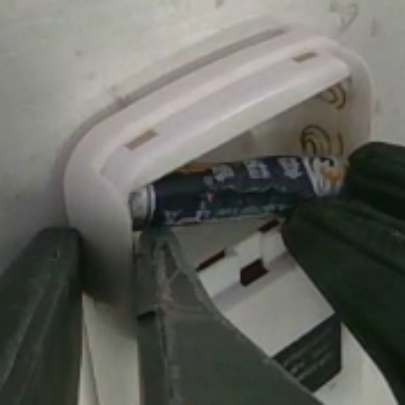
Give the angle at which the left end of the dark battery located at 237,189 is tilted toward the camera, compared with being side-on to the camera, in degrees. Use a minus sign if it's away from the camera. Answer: 38
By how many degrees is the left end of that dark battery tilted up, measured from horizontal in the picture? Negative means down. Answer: -10
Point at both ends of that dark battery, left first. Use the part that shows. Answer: 129,208 and 346,169
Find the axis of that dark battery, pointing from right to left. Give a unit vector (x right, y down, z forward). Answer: (-0.80, 0.15, -0.58)
